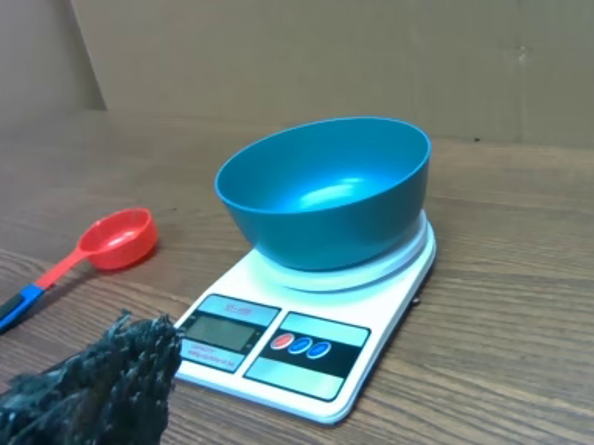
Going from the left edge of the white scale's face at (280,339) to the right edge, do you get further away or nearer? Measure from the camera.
Nearer.
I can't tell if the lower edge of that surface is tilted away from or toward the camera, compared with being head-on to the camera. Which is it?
Toward the camera.
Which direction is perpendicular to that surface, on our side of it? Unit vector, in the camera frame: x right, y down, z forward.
(-0.27, -0.78, -0.56)
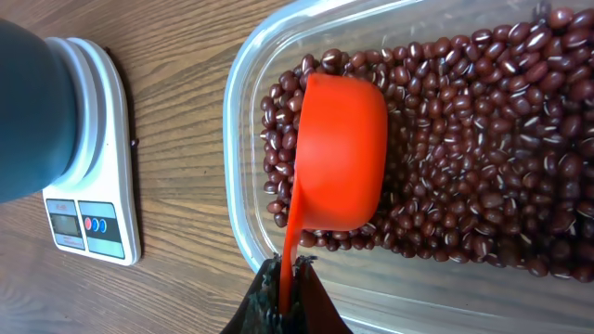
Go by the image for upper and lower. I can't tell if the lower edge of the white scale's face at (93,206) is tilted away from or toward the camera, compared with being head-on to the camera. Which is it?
Away from the camera.
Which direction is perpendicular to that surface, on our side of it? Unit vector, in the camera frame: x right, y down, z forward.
(-0.48, 0.17, -0.86)
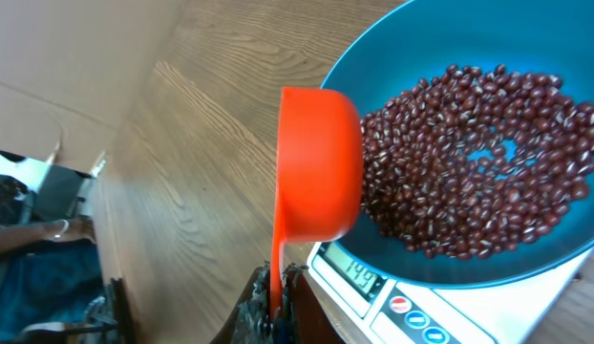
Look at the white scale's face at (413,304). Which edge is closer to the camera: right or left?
The right edge.
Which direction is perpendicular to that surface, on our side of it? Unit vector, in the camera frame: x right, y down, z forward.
(-0.69, -0.20, -0.70)
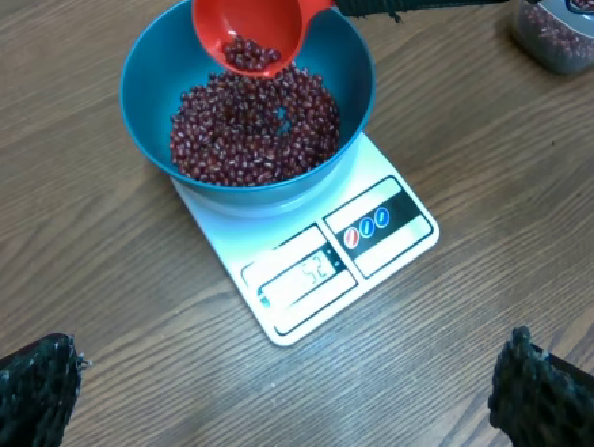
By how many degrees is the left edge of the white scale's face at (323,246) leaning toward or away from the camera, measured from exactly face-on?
7 degrees toward the camera.
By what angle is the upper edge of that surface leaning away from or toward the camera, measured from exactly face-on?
13 degrees away from the camera.
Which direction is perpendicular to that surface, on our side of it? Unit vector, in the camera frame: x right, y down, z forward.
(0.06, -0.28, -0.96)
